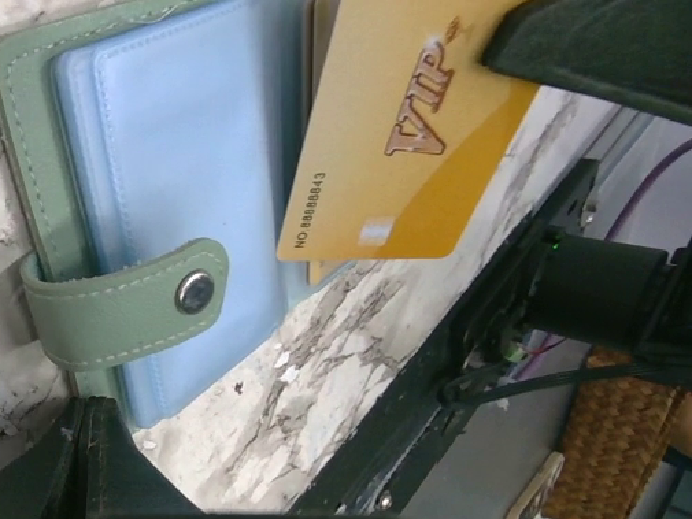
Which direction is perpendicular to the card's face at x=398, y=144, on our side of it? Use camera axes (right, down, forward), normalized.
x=0.33, y=0.62, z=-0.71
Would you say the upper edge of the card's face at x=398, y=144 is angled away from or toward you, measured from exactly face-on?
Toward.
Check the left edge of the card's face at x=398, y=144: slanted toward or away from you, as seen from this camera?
Toward.
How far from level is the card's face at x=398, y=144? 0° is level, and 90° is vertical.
41°.
